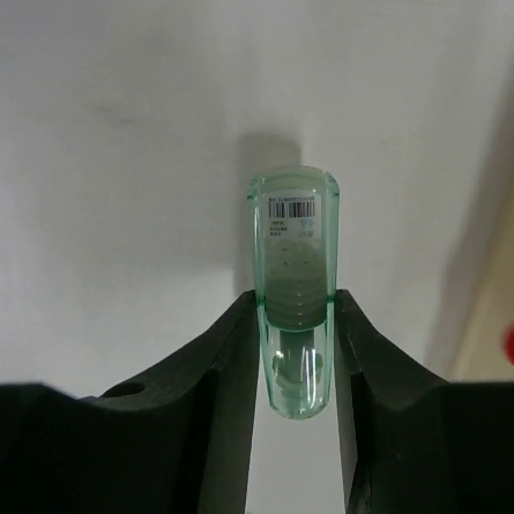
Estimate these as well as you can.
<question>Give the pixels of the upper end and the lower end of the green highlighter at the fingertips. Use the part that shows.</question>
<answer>column 296, row 166 and column 298, row 418</answer>
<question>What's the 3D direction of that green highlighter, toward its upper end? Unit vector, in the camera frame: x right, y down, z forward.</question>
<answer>(-0.03, -0.97, -0.23)</answer>
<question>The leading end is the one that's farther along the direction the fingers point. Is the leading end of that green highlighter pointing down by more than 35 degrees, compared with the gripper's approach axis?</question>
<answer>No.</answer>
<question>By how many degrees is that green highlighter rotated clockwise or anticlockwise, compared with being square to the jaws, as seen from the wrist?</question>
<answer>1 degree clockwise.</answer>
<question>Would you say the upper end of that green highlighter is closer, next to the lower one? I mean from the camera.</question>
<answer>Yes.</answer>
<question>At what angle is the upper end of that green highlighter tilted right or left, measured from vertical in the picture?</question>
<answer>0 degrees.</answer>
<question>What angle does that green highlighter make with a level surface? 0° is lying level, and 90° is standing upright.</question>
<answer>11 degrees.</answer>
